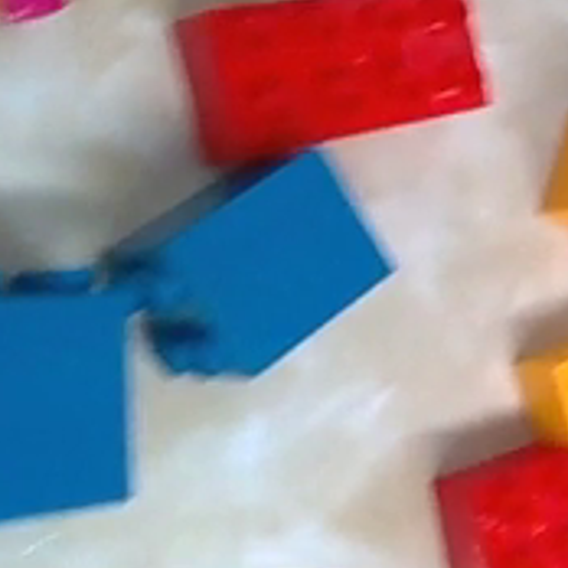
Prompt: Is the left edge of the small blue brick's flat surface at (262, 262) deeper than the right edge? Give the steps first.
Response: Normal (right, down, forward): x=0.43, y=0.00, z=-0.90
Result: no

